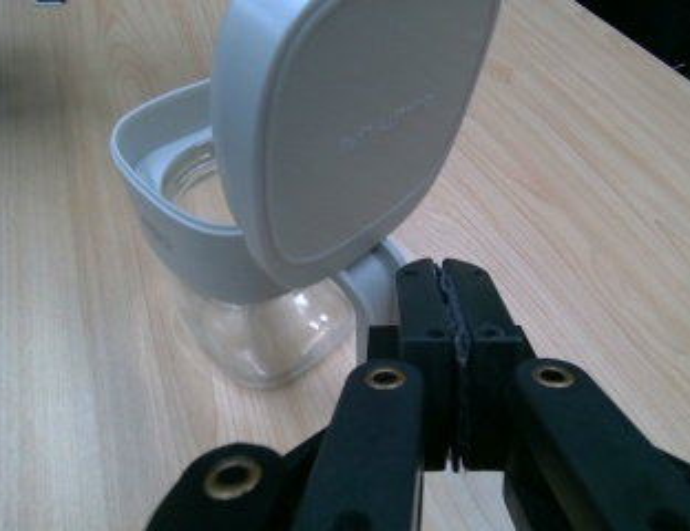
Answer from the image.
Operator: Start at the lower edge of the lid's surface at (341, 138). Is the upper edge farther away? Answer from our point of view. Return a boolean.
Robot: False
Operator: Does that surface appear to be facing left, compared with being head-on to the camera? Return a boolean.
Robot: False
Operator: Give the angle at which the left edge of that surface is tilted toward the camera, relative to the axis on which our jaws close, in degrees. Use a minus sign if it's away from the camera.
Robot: 47
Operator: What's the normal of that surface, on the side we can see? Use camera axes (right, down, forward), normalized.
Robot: [0.68, 0.58, -0.45]
